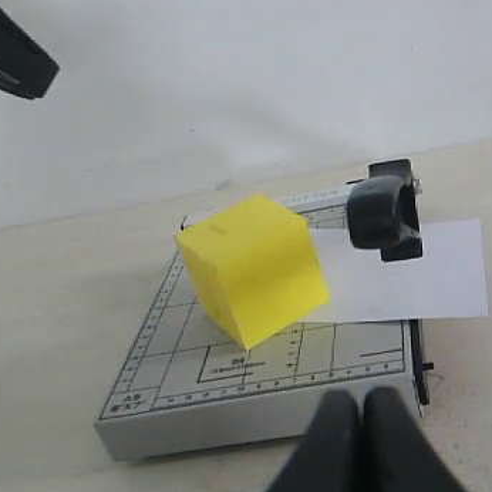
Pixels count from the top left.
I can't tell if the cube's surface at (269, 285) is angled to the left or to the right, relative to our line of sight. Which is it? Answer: To the right
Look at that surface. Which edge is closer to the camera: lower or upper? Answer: The upper edge
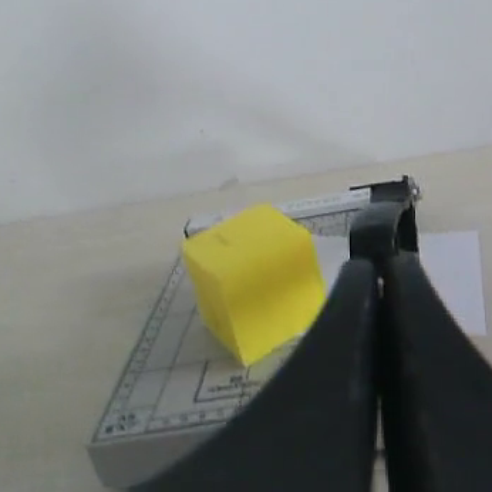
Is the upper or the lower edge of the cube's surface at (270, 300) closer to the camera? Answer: The upper edge
